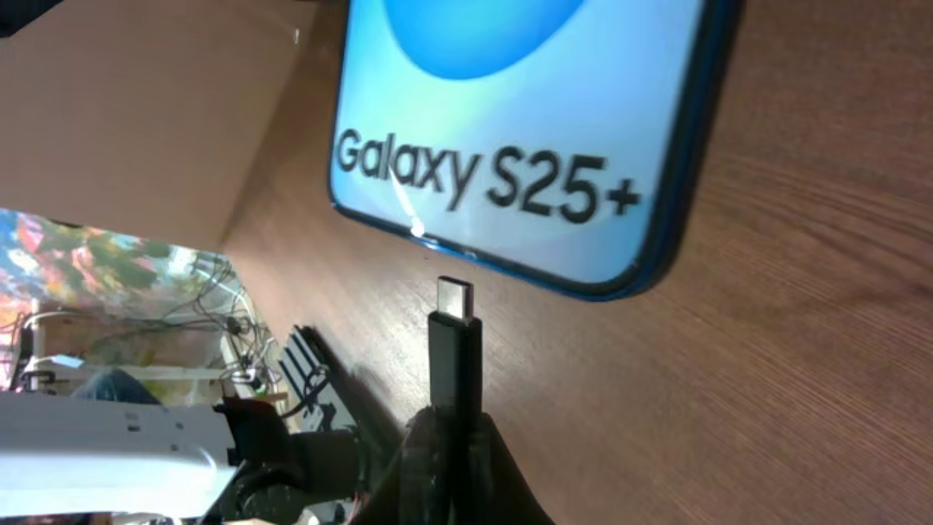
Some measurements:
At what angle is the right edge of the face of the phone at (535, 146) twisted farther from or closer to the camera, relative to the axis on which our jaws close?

42 degrees closer to the camera

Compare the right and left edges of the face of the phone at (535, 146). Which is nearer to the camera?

The right edge

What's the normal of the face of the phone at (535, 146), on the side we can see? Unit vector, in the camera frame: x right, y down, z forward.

[-0.66, 0.01, -0.75]

